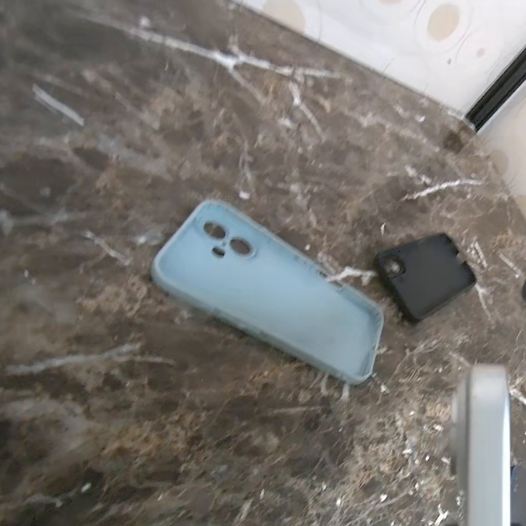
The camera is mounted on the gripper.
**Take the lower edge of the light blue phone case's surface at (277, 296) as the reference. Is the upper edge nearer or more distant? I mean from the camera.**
More distant.

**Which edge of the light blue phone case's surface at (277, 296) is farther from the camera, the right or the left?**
The right edge.

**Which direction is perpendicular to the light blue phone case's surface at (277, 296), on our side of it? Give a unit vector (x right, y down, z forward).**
x=0.40, y=-0.55, z=-0.73

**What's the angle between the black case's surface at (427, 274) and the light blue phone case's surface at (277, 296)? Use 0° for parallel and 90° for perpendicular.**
1 deg.

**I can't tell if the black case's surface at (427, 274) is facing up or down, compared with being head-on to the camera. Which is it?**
Up.

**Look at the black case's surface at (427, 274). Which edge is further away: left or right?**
The right edge.

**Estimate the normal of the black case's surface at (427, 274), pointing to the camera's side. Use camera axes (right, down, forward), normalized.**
x=0.41, y=-0.54, z=-0.74

